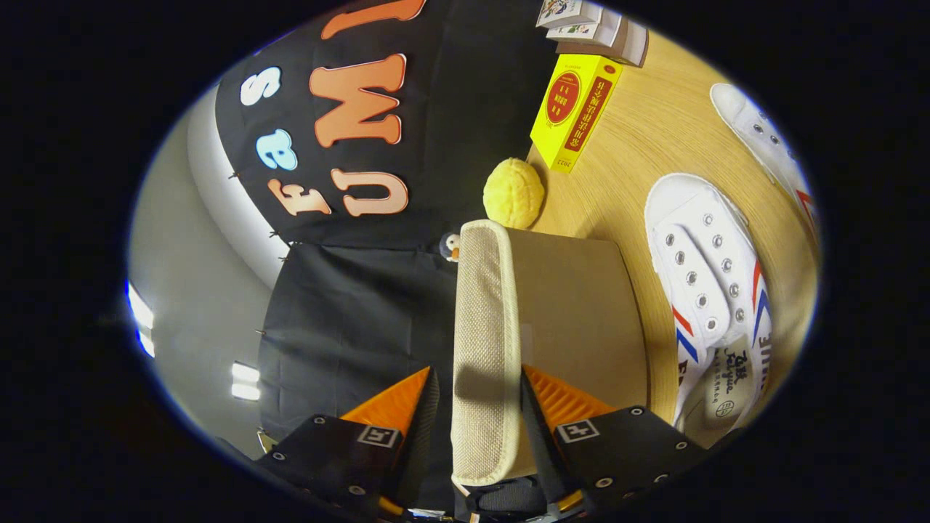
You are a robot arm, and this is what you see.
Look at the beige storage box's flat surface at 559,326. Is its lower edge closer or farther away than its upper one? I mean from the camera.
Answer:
Closer.
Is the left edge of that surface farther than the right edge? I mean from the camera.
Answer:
No.
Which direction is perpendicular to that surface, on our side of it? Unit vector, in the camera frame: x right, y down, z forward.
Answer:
[0.19, -0.50, -0.85]
